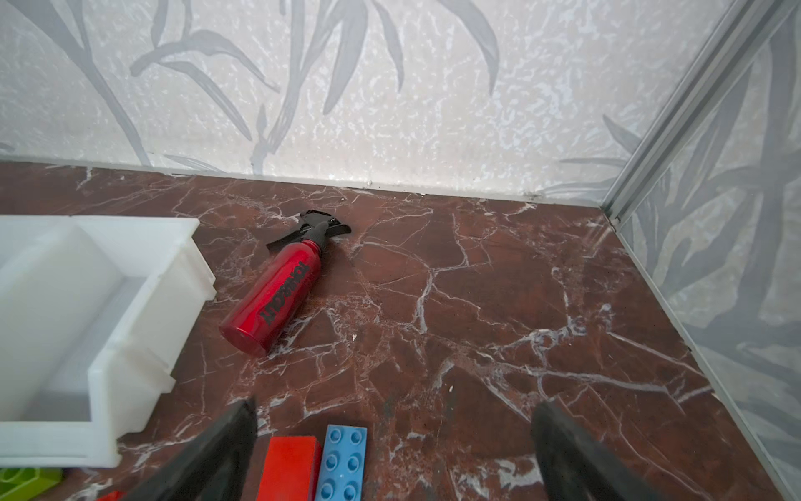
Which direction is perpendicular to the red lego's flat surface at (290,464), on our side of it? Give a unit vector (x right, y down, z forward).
x=0.01, y=-0.64, z=-0.77
